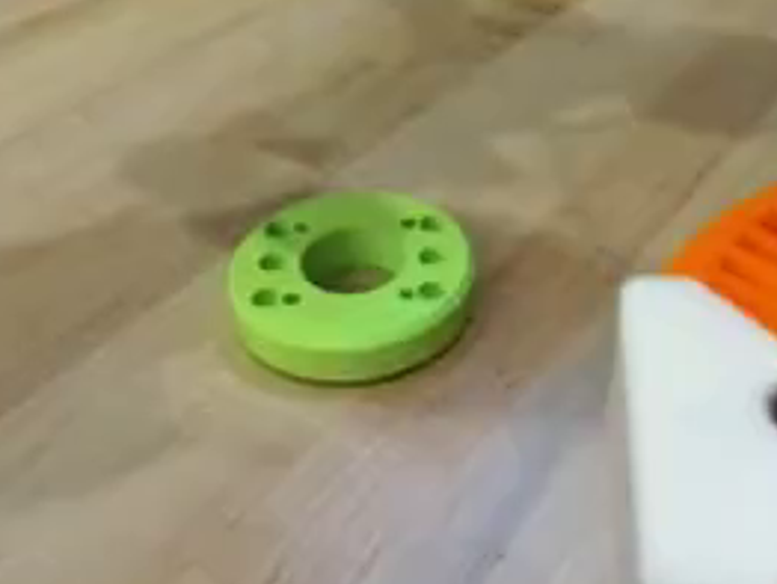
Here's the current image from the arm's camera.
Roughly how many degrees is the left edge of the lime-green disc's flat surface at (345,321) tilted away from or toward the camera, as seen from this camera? 7° away from the camera
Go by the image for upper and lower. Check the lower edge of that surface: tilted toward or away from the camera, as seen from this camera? Toward the camera
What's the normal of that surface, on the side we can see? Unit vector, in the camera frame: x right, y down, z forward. (-0.06, -0.73, -0.68)
